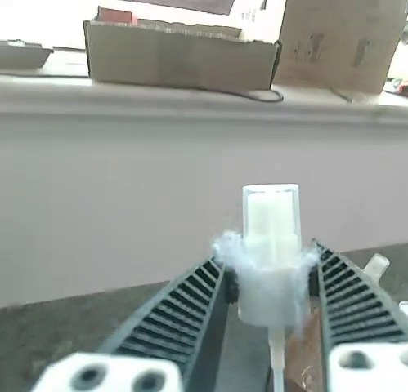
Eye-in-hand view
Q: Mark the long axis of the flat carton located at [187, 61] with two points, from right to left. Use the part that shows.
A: [278, 74] and [84, 48]
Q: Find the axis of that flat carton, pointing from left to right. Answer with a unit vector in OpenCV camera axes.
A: (0.99, 0.04, 0.12)
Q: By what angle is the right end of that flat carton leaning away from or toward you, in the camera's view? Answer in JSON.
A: {"direction": "away", "degrees": 4}
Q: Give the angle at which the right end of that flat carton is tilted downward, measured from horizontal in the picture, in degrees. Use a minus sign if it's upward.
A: 8
